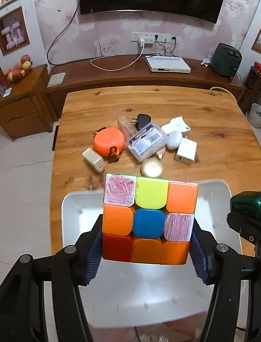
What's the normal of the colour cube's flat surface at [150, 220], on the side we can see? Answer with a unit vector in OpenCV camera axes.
x=-0.06, y=-0.02, z=-1.00
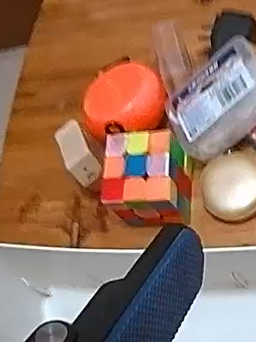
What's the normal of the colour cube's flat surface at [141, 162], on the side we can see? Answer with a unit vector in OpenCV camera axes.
x=-0.39, y=-0.38, z=-0.84
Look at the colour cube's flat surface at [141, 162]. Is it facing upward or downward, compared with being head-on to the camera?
upward
